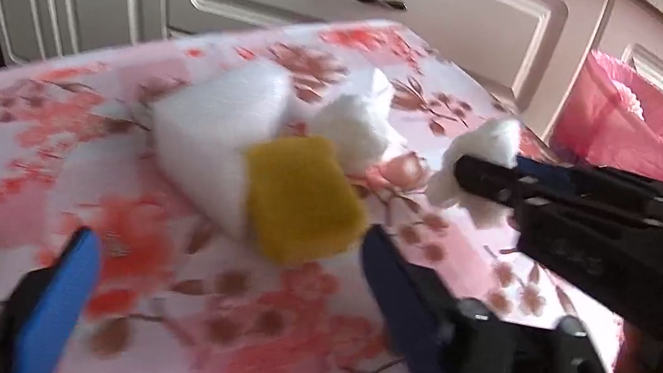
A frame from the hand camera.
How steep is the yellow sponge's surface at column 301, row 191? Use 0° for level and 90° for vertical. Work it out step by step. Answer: Normal (right, down, forward): x=0.29, y=-0.56, z=-0.78
Up: x=0.23, y=-0.67, z=-0.71
Result: 8 deg.
